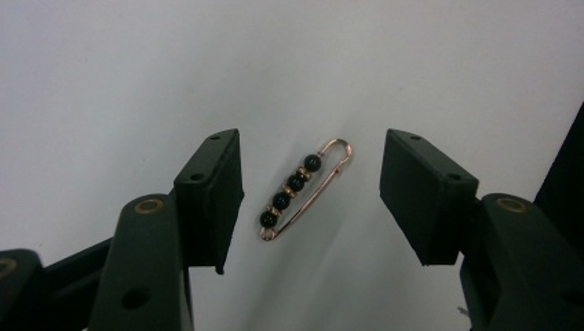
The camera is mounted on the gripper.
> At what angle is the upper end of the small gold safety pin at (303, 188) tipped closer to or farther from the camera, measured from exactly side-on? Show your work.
Ends: upper (346, 142); lower (260, 236)
Axis, lower to upper (right, down, forward): (0.67, -0.73, 0.11)
Result: 5 degrees farther from the camera
